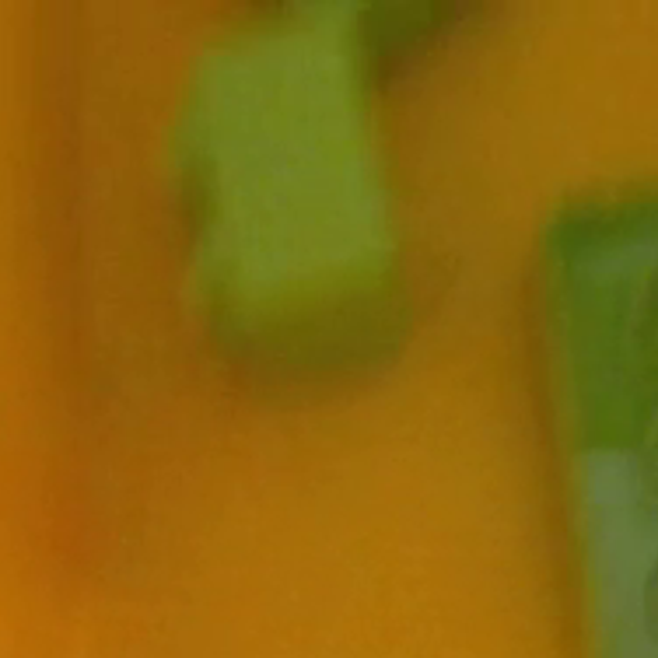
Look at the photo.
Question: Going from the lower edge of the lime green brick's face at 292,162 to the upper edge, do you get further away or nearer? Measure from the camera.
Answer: Further away

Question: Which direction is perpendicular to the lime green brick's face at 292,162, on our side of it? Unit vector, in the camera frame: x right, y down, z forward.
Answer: x=-0.10, y=-0.31, z=-0.95

